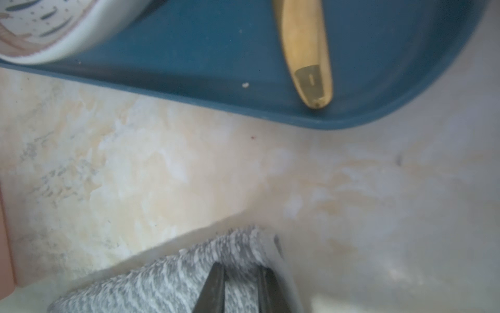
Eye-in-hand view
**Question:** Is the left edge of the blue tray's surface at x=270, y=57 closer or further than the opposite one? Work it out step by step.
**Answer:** Normal (right, down, forward): x=-0.35, y=0.11, z=-0.93
Result: further

